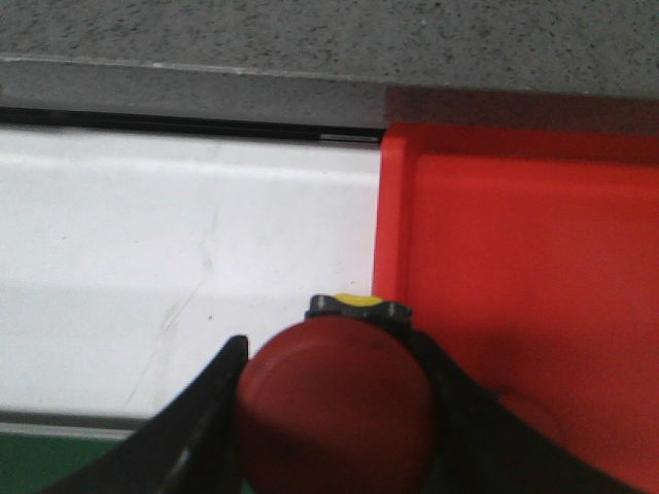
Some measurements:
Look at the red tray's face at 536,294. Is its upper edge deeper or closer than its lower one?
deeper
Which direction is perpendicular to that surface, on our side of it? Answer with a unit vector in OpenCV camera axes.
x=0.00, y=-0.24, z=-0.97
